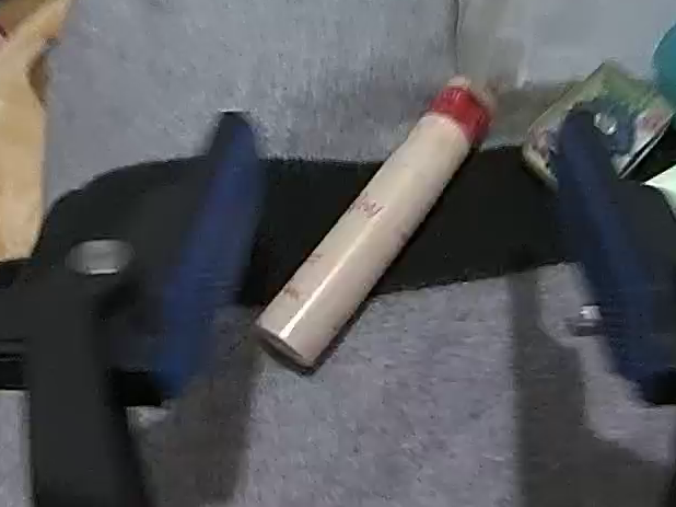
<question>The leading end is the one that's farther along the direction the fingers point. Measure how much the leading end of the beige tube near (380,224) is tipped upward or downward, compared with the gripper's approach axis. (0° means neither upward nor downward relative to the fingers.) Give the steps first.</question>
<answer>Ends: upper (480,92); lower (276,351)
Axis, lower to upper (right, down, forward): x=0.59, y=-0.74, z=0.32
Fingers: x=0.08, y=-0.65, z=0.75
Result: Up by 23°.</answer>
